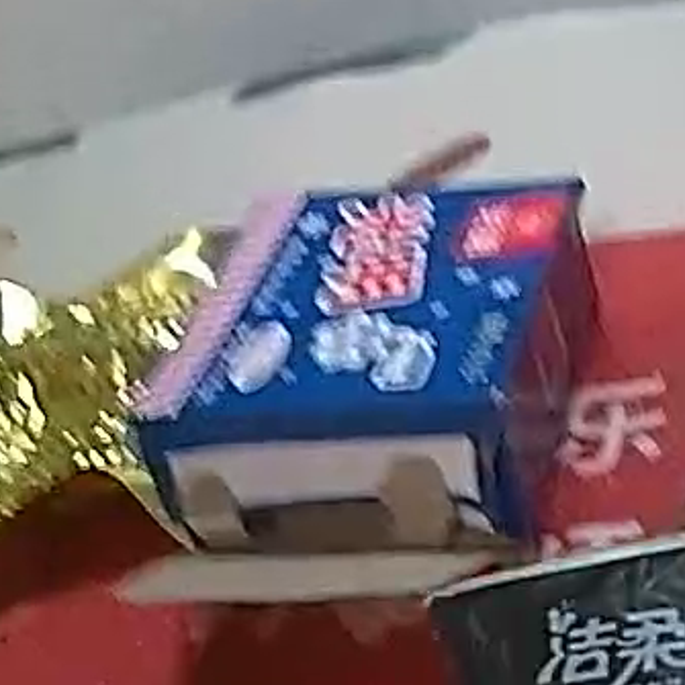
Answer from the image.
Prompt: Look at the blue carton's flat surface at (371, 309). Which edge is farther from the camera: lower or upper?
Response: Upper

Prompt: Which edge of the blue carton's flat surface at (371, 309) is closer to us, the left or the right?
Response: Right

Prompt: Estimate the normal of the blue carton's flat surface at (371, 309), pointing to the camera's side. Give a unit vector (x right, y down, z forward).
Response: [-0.27, -0.79, -0.54]

